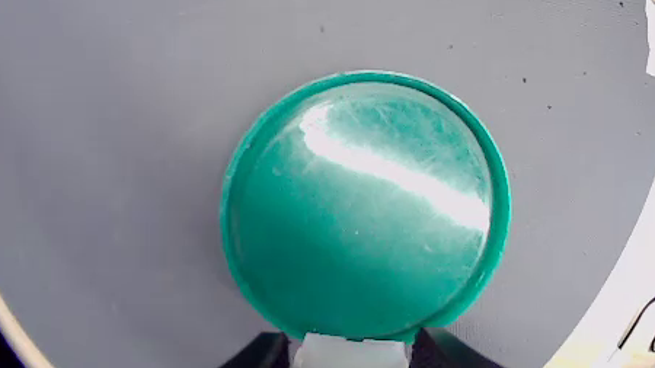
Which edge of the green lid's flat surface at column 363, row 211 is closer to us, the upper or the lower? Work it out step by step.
Normal (right, down, forward): (-0.02, 0.09, -1.00)
Result: the upper edge
